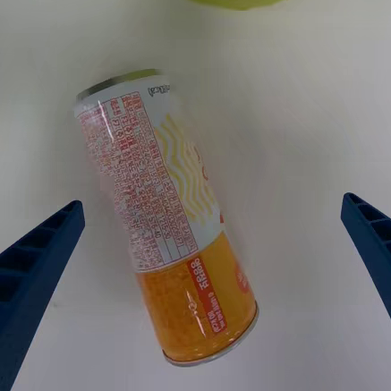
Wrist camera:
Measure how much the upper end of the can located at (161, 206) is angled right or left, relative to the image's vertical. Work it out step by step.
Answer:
Ends: upper (112, 78); lower (219, 355)
Result: Left by 21 deg
